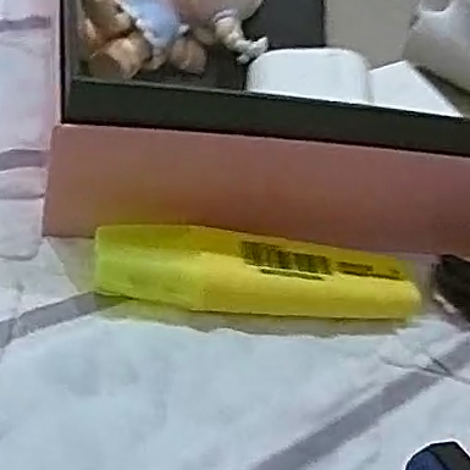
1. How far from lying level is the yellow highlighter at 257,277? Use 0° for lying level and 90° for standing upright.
3 deg
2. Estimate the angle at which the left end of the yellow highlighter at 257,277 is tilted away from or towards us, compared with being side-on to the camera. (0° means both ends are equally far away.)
towards by 20 deg
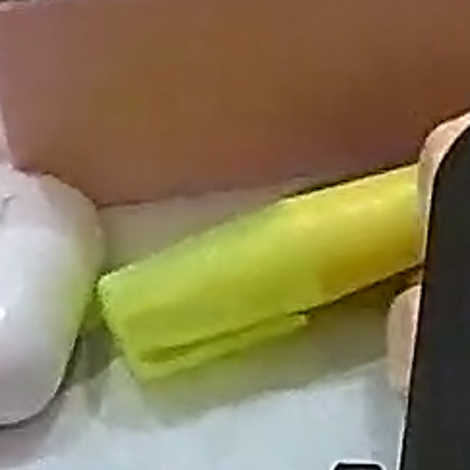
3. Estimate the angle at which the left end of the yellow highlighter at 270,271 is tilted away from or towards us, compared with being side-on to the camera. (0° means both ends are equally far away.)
towards by 13 deg
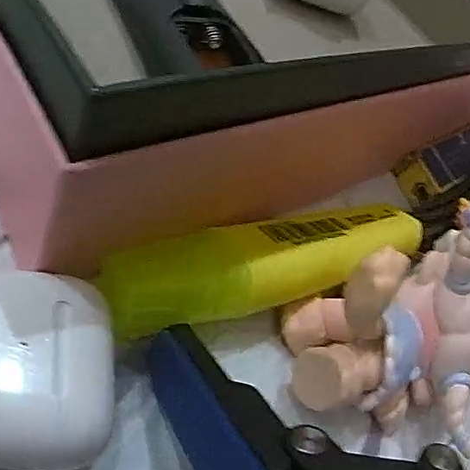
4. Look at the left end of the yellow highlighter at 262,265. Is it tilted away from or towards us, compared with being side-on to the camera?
towards
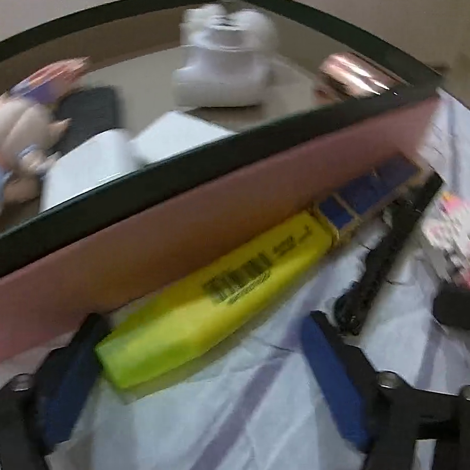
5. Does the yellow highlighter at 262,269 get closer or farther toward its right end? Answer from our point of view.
farther
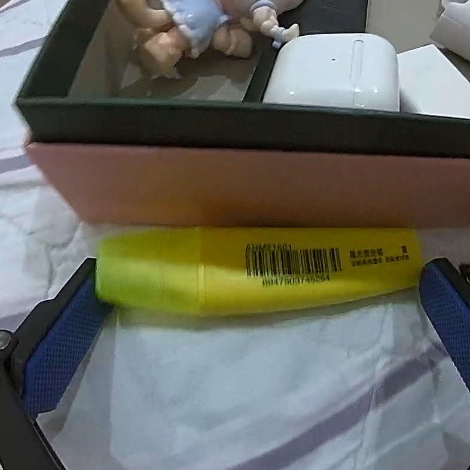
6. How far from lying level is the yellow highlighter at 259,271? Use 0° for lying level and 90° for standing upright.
4 deg
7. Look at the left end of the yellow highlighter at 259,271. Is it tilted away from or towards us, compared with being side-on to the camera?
towards
